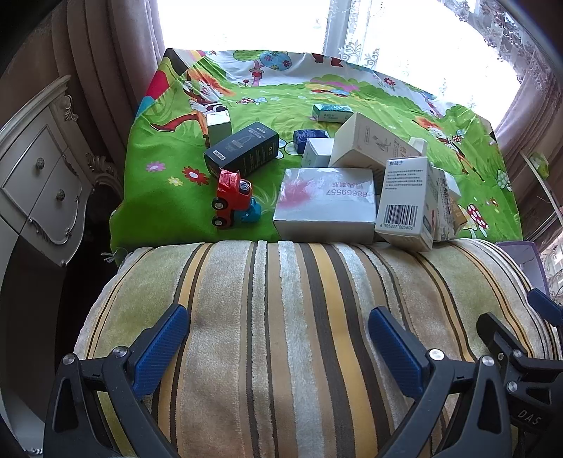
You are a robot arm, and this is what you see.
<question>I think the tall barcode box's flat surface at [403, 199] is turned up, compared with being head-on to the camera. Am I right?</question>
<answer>yes</answer>
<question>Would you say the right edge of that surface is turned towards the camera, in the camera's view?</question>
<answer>yes</answer>
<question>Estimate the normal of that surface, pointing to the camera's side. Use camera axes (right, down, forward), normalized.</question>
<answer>x=-0.77, y=-0.32, z=-0.56</answer>
